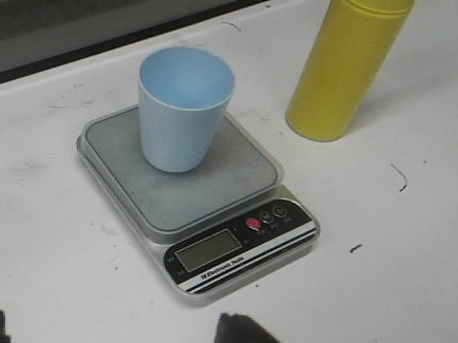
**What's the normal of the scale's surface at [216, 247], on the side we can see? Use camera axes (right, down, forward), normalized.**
x=0.28, y=-0.60, z=-0.75

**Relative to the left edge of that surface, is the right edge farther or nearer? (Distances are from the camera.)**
Farther

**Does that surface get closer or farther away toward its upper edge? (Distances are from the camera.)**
Farther away

